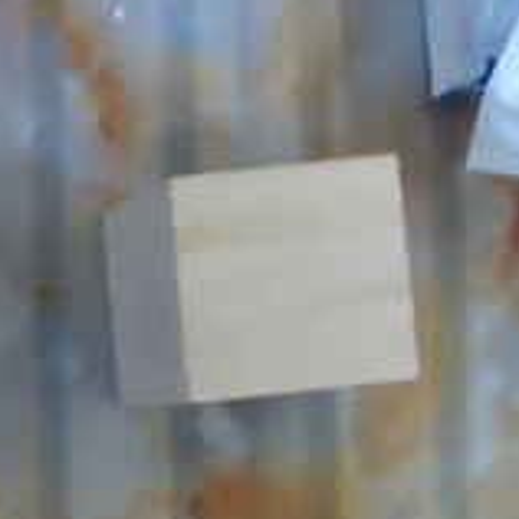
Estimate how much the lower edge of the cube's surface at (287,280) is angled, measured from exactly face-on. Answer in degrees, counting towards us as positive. 6
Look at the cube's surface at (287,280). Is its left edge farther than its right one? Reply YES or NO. NO
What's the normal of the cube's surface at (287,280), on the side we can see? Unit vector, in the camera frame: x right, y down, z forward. x=0.38, y=-0.12, z=-0.92
